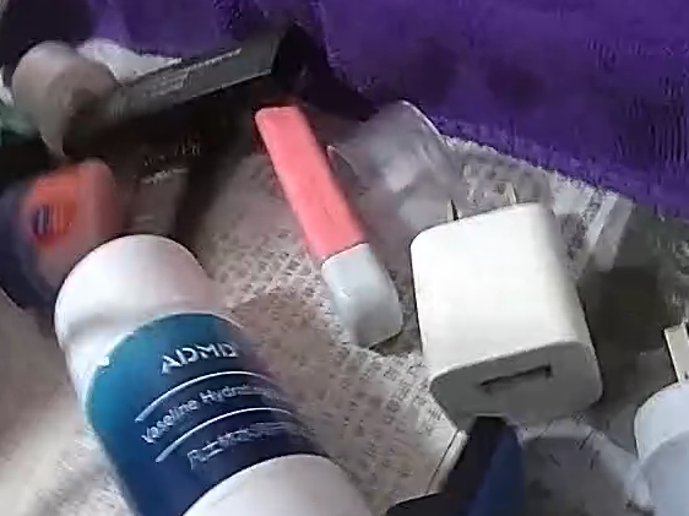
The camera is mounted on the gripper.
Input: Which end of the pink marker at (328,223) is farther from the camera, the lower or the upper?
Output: Upper
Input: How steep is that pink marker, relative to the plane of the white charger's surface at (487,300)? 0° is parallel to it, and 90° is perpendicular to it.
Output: 2 degrees
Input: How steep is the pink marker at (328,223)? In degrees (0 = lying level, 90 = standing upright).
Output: 2 degrees
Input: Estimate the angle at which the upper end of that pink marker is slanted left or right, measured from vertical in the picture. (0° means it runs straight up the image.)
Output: 24 degrees left
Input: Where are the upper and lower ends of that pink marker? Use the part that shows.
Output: (277,102) and (386,341)
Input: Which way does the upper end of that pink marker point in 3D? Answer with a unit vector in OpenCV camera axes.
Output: [-0.34, -0.69, 0.64]
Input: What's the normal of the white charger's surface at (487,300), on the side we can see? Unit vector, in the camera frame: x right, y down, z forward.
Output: [-0.39, -0.55, -0.74]
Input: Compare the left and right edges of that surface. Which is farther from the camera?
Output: Left
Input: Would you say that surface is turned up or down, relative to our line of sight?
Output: Up
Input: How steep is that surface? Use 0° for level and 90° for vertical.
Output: 3 degrees
